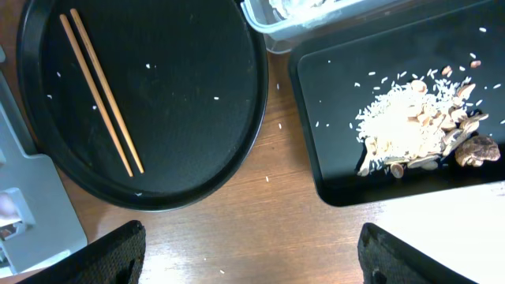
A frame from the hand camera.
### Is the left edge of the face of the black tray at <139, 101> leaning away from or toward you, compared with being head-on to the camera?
away

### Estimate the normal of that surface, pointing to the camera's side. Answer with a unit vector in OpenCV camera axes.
x=-0.20, y=0.20, z=-0.96

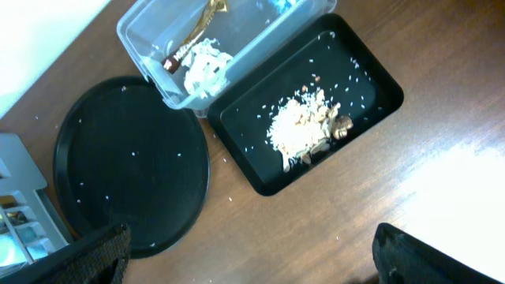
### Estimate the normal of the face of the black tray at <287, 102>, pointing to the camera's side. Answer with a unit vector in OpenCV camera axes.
x=-0.24, y=-0.02, z=-0.97

